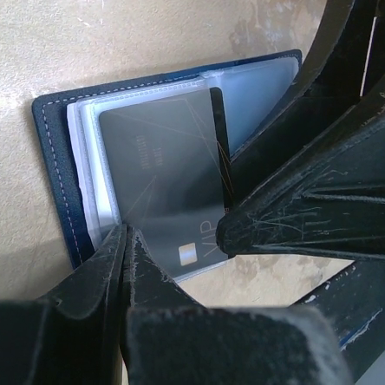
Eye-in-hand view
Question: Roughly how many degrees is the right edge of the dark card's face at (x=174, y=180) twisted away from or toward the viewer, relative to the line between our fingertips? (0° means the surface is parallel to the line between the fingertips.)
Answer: Away by 18°.

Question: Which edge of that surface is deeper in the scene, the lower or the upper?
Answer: Lower.

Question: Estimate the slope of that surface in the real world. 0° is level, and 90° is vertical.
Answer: 19°.

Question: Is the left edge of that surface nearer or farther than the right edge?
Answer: Nearer.

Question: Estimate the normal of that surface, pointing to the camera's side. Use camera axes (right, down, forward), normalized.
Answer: x=0.44, y=0.28, z=-0.85

